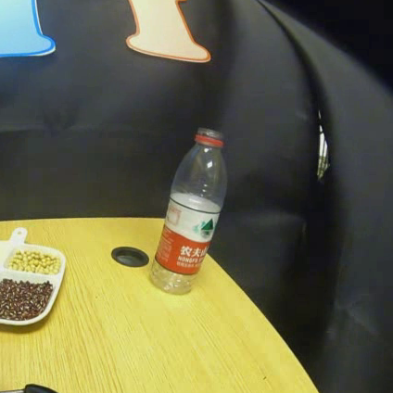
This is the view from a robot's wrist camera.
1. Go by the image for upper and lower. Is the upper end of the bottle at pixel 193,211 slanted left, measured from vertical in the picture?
No.
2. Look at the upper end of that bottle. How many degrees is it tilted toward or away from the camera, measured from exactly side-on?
7 degrees toward.
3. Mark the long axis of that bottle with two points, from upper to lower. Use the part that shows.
210,129 and 166,291
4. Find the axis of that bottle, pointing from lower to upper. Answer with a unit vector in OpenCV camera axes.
(0.26, -0.96, -0.05)
